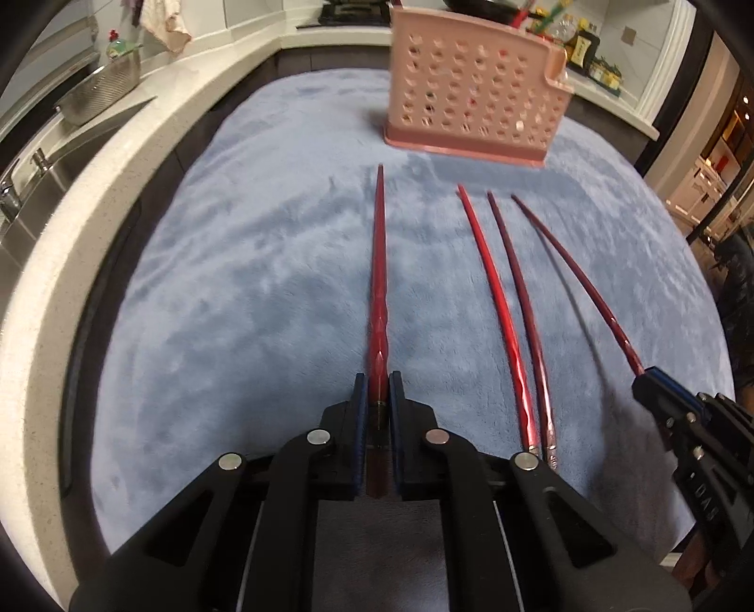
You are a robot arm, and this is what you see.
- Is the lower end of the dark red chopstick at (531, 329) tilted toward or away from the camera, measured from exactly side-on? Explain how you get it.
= Ends: lower (550, 471); upper (488, 191)
Axis, upper to lower (right, down, forward): (0.01, 0.89, -0.46)
Result: Toward the camera.
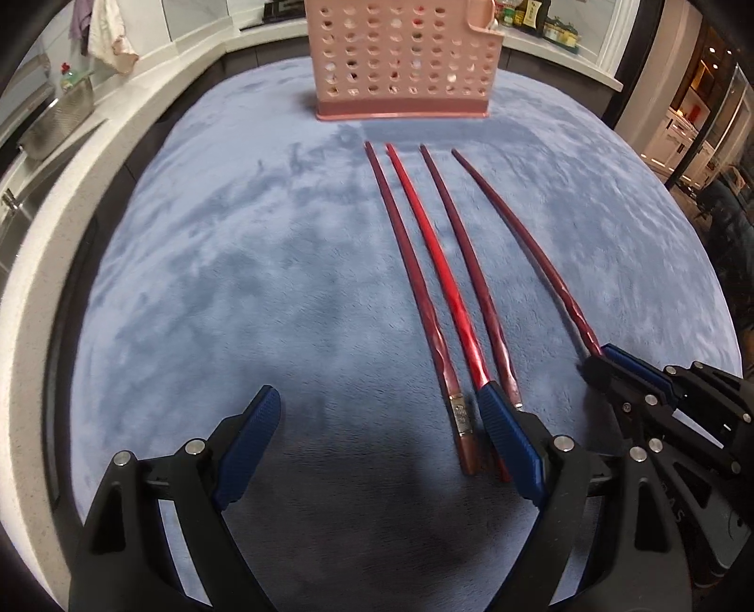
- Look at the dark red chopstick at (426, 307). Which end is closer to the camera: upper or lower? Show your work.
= Ends: lower (474, 474); upper (366, 142)
Axis, upper to lower (right, down, forward): (0.22, 0.88, -0.42)
Result: The lower end.
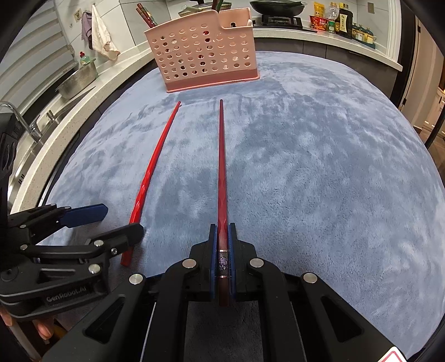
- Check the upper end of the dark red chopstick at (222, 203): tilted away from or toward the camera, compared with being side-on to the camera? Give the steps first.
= Ends: upper (221, 99); lower (223, 305)
Axis, lower to upper (right, down, forward): (-0.01, -0.79, 0.62)
Result: Away from the camera.
